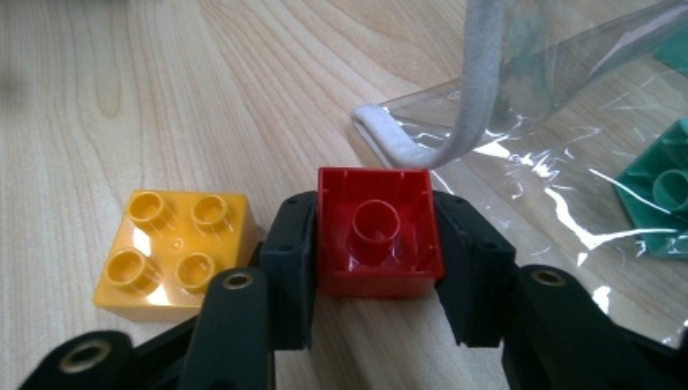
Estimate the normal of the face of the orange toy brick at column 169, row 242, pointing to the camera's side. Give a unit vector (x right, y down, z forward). x=0.08, y=-0.46, z=-0.88
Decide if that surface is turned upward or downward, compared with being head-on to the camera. Upward.
